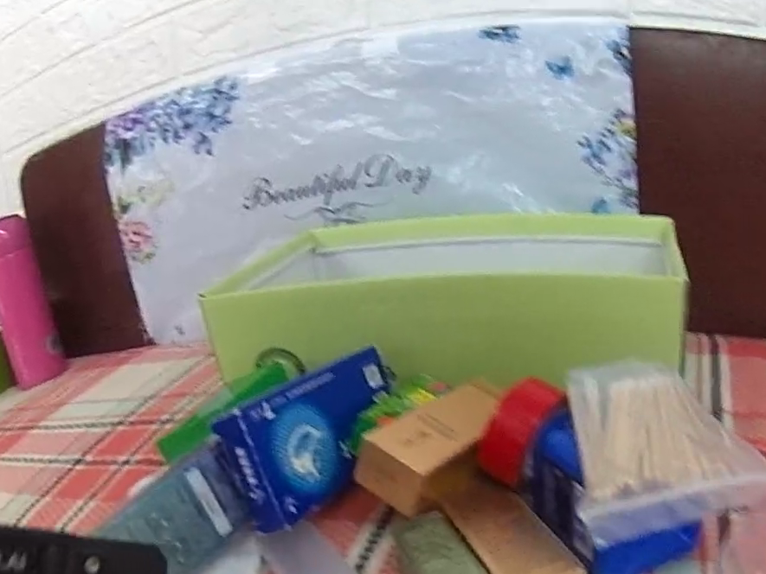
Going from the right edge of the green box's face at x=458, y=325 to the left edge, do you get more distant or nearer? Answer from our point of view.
More distant.

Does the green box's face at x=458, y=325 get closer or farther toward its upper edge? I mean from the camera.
Closer.

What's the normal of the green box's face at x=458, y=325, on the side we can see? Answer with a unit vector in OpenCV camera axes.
x=-0.34, y=0.31, z=-0.89

